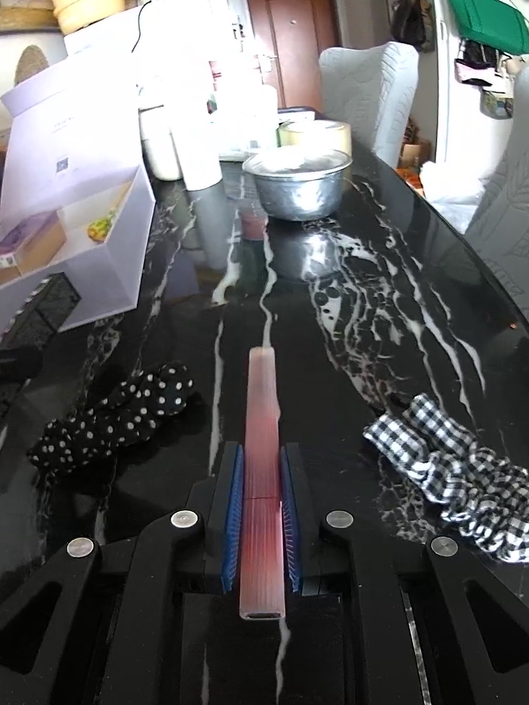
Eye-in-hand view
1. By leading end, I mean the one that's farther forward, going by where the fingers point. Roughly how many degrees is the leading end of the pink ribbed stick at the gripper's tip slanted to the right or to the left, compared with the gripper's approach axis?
1° right
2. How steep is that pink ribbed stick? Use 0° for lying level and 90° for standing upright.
6°
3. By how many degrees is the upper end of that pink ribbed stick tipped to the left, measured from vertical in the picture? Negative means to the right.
0
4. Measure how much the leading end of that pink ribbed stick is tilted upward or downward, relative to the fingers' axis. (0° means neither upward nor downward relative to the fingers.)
29° up
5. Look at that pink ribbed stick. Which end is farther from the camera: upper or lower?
upper
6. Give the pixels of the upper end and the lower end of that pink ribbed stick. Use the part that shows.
x=263, y=347 and x=261, y=618
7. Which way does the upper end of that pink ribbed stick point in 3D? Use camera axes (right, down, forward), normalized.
x=0.00, y=-0.67, z=0.74
